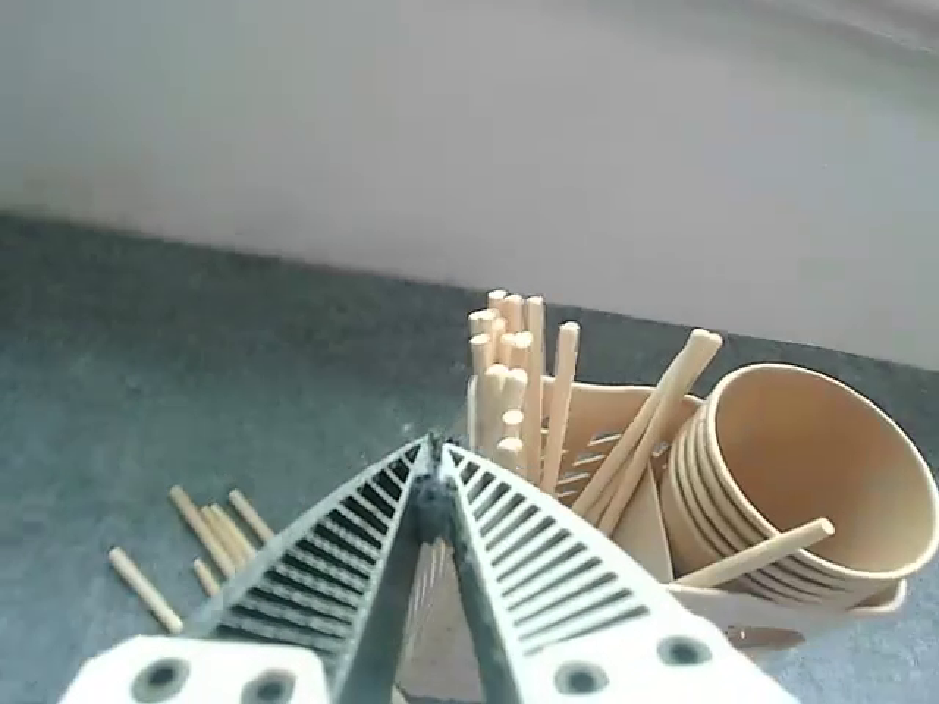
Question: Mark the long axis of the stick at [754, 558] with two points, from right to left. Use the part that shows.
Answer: [832, 524] and [681, 589]

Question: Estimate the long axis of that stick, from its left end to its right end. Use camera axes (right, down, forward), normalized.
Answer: x=0.61, y=-0.55, z=-0.58

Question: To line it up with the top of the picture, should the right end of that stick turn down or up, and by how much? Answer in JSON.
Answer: {"turn": "down", "degrees": 23}

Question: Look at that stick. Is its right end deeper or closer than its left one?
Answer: closer

